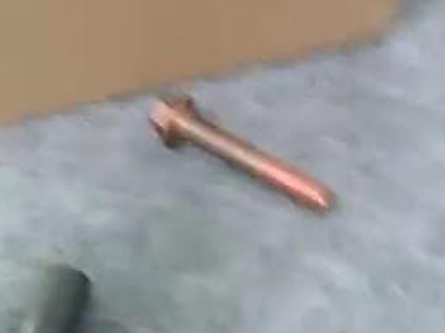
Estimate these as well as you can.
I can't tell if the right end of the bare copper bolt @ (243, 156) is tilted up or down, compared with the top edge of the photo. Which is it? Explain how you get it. Ends: right (332, 204); left (155, 107)
Result: Down.
